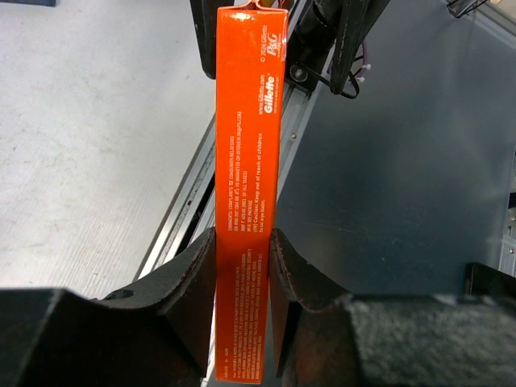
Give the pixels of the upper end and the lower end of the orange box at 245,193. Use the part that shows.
253,2 and 237,382
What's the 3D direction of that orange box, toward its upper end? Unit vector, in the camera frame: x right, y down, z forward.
[0.05, -0.95, -0.31]
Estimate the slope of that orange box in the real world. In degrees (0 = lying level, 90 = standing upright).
30°
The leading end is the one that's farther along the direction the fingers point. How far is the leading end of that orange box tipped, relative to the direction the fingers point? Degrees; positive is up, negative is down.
58
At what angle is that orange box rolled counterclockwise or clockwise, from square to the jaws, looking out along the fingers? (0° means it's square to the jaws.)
clockwise by 3°
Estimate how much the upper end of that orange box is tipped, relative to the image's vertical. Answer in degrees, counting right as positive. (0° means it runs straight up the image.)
2
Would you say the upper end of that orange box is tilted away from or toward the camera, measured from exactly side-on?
toward
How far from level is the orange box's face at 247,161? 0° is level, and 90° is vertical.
35°
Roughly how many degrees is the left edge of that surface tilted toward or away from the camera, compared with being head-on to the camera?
away by 3°
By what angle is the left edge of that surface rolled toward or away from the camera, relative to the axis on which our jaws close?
away by 1°
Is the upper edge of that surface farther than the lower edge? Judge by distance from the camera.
no
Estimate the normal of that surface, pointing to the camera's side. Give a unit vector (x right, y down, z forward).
[-0.03, 0.31, -0.95]
